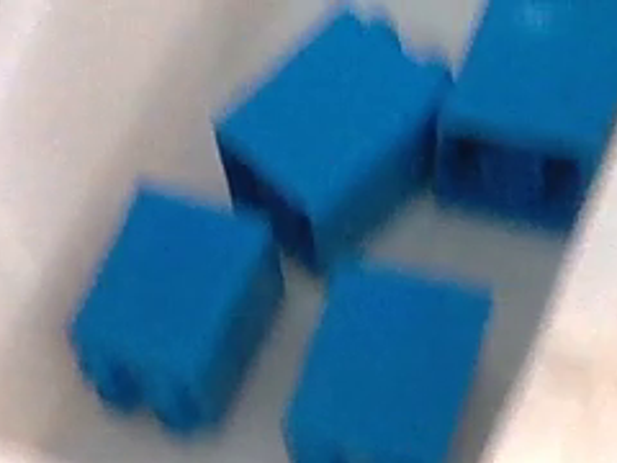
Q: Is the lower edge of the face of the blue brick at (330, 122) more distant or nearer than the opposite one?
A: nearer
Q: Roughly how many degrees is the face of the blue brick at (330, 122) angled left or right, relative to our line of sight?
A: 5 deg left
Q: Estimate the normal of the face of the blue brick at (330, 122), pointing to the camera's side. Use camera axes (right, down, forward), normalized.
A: [-0.08, -0.48, -0.87]
